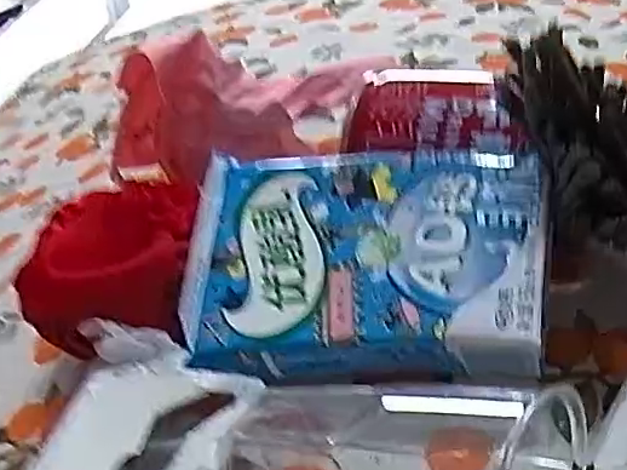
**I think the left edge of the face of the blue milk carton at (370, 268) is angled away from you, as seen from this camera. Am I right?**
yes

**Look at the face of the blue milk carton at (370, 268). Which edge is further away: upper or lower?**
upper

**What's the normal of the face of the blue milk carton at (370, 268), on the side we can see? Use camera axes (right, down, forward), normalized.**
x=-0.37, y=-0.44, z=-0.82

